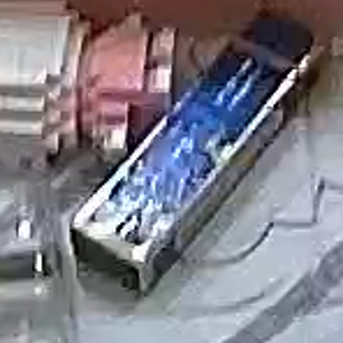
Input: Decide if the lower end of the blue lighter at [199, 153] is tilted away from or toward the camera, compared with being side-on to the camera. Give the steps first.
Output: Ends: lower [95, 278]; upper [299, 24]
Axis, upper to lower (right, down, forward): [-0.56, 0.72, -0.42]
Result: Toward.
